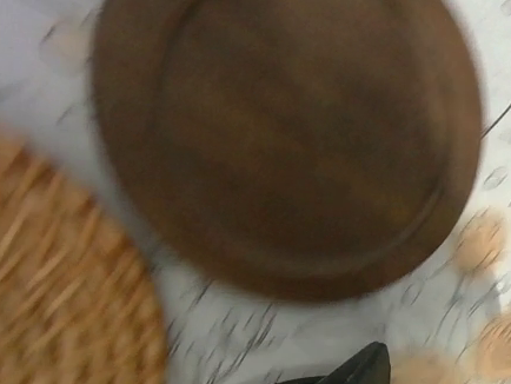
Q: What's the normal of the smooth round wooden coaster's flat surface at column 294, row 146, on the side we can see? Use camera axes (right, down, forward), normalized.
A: x=0.13, y=0.13, z=-0.98
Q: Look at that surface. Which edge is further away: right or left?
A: right
